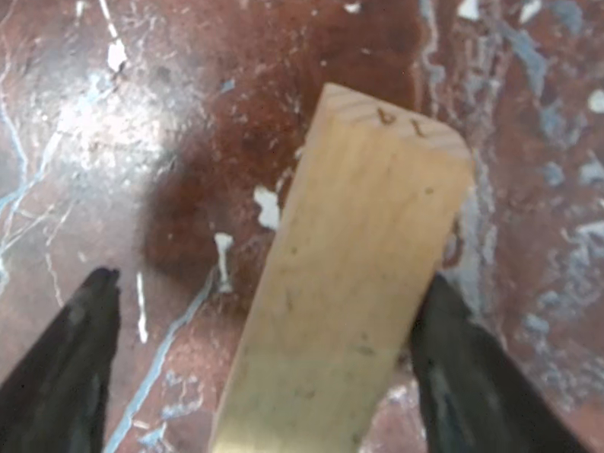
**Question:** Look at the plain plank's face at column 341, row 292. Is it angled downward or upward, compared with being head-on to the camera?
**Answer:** Downward.

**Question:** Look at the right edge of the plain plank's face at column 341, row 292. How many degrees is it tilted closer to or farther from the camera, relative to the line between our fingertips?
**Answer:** Closer to the camera by 6 degrees.

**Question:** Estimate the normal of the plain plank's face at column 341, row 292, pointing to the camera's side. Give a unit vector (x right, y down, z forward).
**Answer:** [-0.02, 0.53, -0.85]

